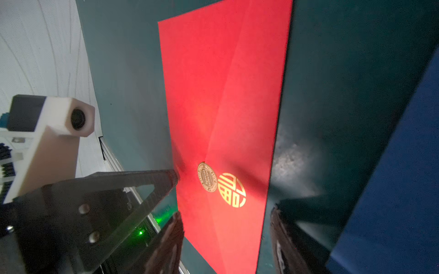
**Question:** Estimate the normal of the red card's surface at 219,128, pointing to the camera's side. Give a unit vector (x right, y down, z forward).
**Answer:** x=-0.67, y=0.27, z=-0.69

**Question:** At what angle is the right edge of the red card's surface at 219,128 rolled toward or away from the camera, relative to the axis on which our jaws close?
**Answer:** toward by 41 degrees

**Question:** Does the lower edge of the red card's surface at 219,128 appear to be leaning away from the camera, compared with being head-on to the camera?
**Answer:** yep

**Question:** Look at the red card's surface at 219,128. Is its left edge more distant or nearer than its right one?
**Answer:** more distant

